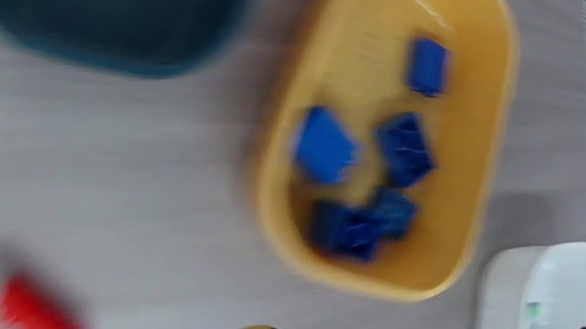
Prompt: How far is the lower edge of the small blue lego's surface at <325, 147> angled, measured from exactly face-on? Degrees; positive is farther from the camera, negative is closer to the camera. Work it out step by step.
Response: Normal (right, down, forward): (0.43, 0.03, -0.90)
Result: 0

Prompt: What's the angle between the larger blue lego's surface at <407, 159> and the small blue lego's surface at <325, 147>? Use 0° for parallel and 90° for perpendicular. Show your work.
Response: Normal (right, down, forward): (0.18, 0.10, -0.98)
Other normal: (0.43, 0.03, -0.90)
Result: 15°.

